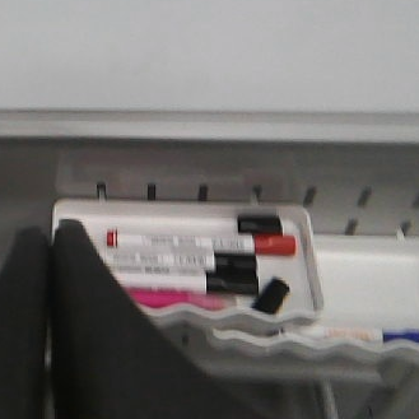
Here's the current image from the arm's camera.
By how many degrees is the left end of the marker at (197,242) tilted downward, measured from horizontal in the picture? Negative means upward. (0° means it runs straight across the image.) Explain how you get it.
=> Ends: left (106,239); right (296,246)
Result: -2
